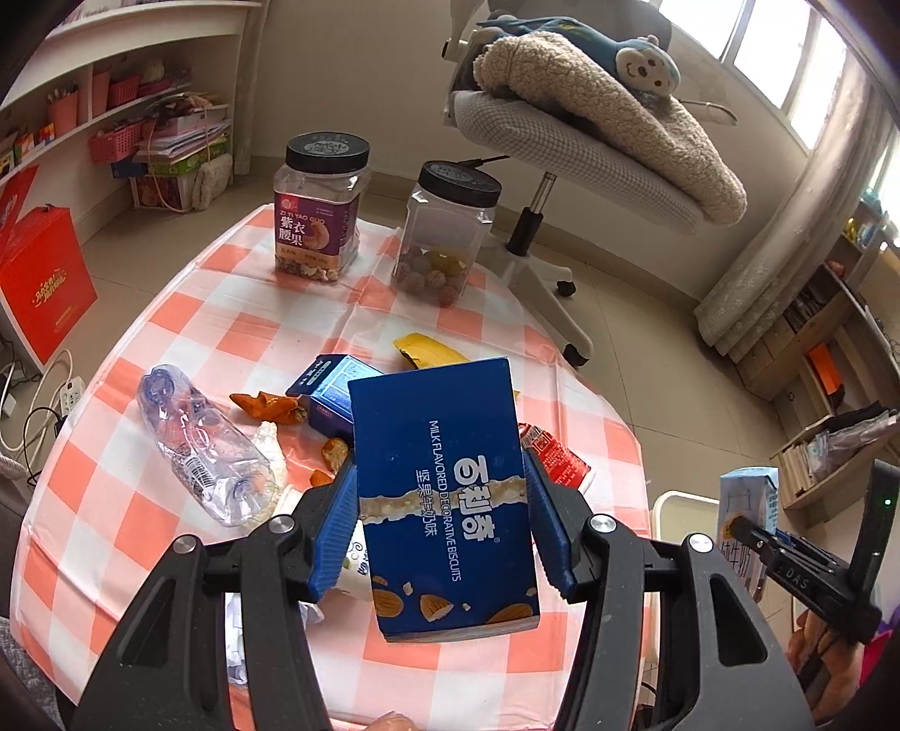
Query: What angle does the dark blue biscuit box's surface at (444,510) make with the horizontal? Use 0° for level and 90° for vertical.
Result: 24 degrees
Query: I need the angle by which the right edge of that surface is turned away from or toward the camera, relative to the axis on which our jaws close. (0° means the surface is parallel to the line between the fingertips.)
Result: 3 degrees toward the camera
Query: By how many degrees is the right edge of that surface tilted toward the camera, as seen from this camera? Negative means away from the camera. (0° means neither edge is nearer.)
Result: 1
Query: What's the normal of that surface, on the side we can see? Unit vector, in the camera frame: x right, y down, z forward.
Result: [-0.01, -0.37, -0.93]
